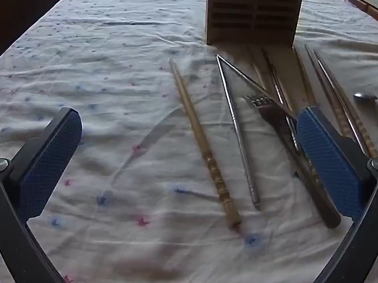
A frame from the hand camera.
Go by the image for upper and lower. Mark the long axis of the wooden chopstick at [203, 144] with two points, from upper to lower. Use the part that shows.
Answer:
[170, 59] and [237, 226]
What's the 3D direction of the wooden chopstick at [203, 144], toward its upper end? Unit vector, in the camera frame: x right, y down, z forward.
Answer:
(-0.25, -0.74, 0.62)
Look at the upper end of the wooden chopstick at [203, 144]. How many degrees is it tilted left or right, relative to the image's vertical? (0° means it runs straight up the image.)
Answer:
22 degrees left.
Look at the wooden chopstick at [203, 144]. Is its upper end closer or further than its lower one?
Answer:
Further.
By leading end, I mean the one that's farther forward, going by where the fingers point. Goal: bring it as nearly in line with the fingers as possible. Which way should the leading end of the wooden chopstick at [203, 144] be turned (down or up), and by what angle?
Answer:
Turn it 11 degrees down.
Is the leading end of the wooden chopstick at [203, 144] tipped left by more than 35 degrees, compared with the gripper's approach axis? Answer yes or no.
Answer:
No.
